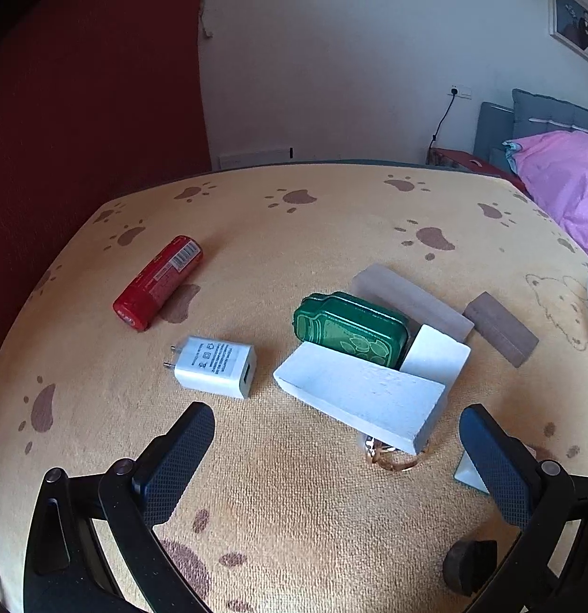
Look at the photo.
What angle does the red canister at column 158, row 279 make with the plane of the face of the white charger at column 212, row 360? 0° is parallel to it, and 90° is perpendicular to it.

1°

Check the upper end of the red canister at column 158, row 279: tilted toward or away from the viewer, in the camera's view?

away from the viewer

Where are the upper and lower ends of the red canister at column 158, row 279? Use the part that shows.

column 194, row 240 and column 124, row 321

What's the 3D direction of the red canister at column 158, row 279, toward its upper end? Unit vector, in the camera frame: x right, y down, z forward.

[0.36, -0.70, 0.62]

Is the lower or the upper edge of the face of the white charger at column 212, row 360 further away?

the upper edge

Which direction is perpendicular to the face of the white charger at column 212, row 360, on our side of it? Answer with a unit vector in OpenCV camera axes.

[-0.06, -0.66, -0.75]

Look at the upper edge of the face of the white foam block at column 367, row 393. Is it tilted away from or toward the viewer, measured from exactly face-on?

away from the viewer

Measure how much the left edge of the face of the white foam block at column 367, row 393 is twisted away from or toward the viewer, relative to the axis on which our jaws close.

19° away from the viewer

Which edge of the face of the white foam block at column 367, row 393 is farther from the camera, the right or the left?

the left edge

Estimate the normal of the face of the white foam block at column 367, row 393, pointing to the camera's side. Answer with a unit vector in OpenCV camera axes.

[-0.38, -0.80, -0.47]

